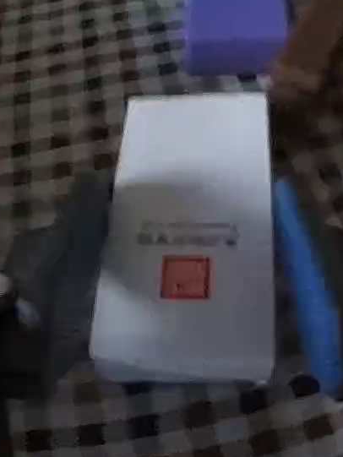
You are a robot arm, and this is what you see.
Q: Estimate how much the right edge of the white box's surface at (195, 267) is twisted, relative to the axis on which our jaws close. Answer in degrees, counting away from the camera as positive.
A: -4
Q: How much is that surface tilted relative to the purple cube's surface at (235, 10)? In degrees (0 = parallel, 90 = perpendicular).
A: 4 degrees
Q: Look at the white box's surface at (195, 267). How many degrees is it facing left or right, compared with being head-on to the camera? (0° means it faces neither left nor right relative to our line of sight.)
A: 3 degrees left
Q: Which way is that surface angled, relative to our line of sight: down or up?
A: up
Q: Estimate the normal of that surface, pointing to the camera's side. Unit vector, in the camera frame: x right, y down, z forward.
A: x=-0.09, y=-0.38, z=-0.92
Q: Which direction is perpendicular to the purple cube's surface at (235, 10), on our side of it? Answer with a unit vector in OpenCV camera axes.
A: x=-0.11, y=-0.44, z=-0.89
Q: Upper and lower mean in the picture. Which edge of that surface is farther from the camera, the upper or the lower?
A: the upper edge
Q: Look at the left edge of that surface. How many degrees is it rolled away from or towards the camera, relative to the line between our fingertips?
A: 5 degrees away from the camera
